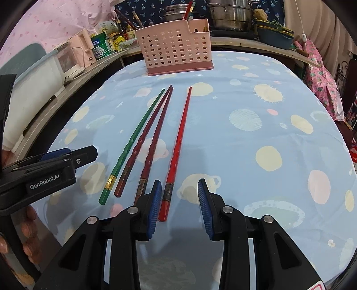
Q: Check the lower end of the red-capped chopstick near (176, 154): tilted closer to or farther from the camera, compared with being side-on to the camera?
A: closer to the camera
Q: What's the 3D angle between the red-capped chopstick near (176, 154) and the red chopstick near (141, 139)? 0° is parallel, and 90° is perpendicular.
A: 4°
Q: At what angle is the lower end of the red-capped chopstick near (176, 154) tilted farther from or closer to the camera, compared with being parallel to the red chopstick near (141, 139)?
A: 2° closer to the camera
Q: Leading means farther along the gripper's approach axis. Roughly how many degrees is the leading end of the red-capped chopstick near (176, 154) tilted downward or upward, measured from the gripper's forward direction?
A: 39° upward
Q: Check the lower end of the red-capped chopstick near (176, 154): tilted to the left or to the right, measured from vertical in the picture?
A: to the left
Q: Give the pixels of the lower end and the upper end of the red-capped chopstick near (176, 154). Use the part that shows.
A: (161, 221) and (190, 86)
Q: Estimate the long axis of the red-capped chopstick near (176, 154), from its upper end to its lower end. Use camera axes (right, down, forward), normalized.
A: (-0.16, 0.78, -0.60)
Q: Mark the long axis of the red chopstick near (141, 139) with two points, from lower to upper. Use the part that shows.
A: (116, 196) and (172, 84)
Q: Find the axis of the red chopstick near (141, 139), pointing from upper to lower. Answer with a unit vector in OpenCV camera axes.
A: (-0.24, 0.78, -0.58)
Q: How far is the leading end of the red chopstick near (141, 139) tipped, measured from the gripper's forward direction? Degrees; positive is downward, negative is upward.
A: -40
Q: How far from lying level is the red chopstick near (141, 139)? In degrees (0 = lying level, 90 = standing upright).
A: 0°
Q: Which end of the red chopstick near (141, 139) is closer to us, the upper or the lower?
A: the lower end
